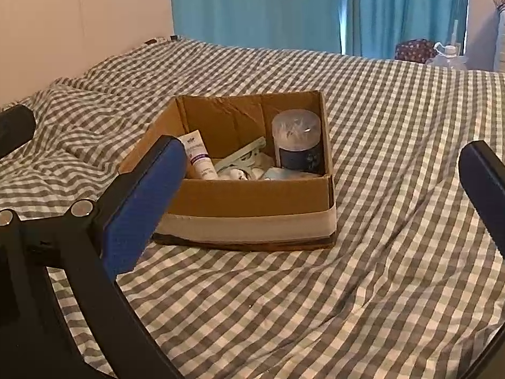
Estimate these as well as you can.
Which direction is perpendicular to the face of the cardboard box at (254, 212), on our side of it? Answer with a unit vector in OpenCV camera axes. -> (-0.12, 0.68, -0.73)
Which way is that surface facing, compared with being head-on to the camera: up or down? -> Down.
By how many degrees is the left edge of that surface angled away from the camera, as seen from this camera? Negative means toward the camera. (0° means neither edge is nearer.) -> 9
